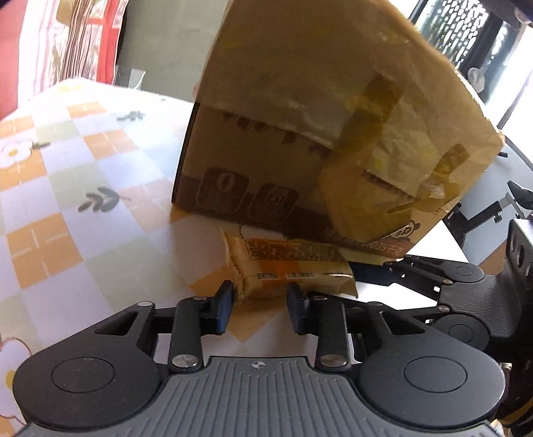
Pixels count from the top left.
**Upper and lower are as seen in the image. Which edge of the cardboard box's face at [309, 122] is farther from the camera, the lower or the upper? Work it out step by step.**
Normal (right, down, forward): [0.07, 0.72, -0.69]
Result: lower

